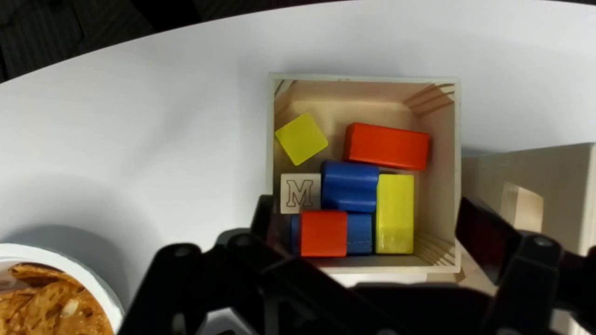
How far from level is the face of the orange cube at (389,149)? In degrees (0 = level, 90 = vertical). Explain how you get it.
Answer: Normal (right, down, forward): [0.04, 0.01, -1.00]
Up: [0.07, -0.03, -1.00]
Result: 3°
